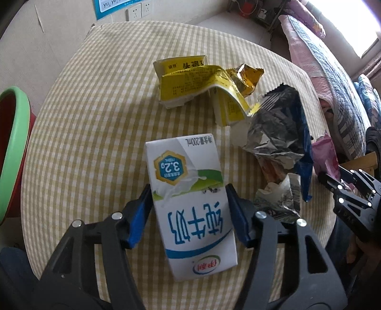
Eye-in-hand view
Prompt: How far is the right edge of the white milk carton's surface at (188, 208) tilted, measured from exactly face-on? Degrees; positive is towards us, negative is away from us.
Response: -9

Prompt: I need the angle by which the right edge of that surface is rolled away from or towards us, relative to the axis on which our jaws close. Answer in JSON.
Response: {"direction": "away", "degrees": 9}

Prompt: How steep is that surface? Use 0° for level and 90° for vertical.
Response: 2°

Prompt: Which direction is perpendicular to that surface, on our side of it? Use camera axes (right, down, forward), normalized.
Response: (0.17, -0.23, -0.96)

